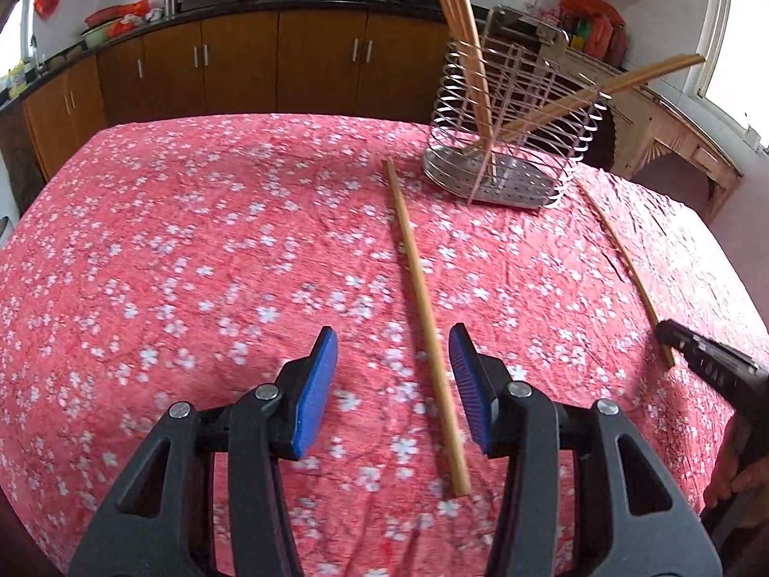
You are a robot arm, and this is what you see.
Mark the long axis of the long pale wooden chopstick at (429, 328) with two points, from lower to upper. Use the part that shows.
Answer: (464, 495) and (389, 158)
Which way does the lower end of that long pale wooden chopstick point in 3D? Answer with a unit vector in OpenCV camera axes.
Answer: [0.12, 0.81, -0.57]
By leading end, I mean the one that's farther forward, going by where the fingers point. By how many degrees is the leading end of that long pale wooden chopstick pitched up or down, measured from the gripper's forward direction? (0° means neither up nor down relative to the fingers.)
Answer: 34 degrees up
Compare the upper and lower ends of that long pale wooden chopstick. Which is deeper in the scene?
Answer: The upper end
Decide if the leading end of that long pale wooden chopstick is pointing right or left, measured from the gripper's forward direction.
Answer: Left
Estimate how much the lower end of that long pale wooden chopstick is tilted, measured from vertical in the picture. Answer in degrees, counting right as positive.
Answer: 13
